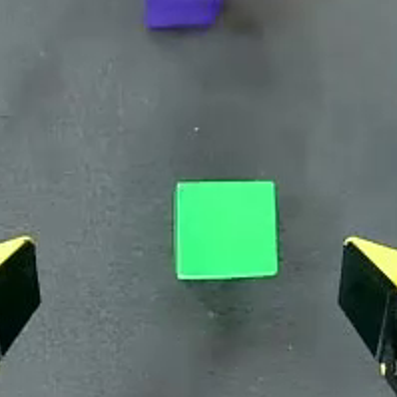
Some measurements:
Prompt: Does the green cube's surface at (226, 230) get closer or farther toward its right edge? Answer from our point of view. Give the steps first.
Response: Normal (right, down, forward): x=0.08, y=-0.11, z=-0.99
Result: Farther.

